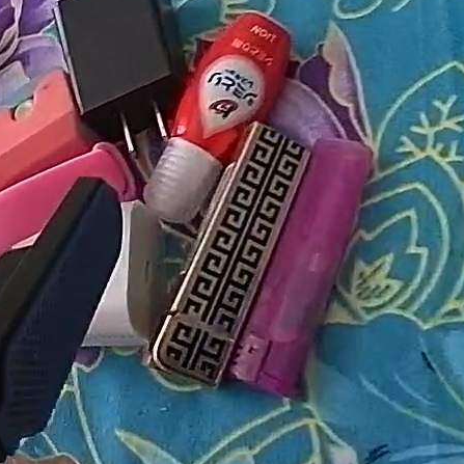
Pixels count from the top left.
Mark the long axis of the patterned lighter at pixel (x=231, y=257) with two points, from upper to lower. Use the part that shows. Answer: (x=280, y=130) and (x=182, y=383)
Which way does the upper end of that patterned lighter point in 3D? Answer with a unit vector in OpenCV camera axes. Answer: (0.35, -0.90, 0.25)
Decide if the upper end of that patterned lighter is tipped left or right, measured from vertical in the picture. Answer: right
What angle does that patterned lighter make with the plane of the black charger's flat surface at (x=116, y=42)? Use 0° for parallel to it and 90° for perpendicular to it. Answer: 9 degrees
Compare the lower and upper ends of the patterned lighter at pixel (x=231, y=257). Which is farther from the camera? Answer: upper
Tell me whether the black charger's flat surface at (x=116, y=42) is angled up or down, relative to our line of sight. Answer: up
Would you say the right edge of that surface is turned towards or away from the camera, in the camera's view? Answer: towards
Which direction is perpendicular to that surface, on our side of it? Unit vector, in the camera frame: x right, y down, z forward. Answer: (-0.26, -0.19, -0.95)
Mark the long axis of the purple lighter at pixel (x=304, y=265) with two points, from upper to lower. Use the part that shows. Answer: (x=349, y=138) and (x=257, y=391)
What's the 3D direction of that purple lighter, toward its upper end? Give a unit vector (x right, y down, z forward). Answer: (0.37, -0.89, 0.27)
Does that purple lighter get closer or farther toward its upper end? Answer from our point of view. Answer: farther
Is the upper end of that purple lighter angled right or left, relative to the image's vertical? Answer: right
